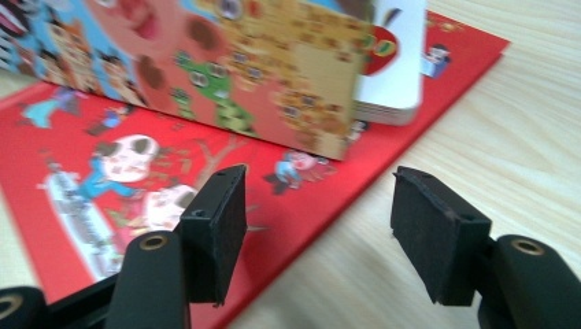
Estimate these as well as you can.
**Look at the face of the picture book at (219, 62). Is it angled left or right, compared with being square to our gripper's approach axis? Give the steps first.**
Normal (right, down, forward): x=-0.35, y=0.60, z=-0.72
Fingers: x=-0.01, y=-0.31, z=0.95
Result: Left.

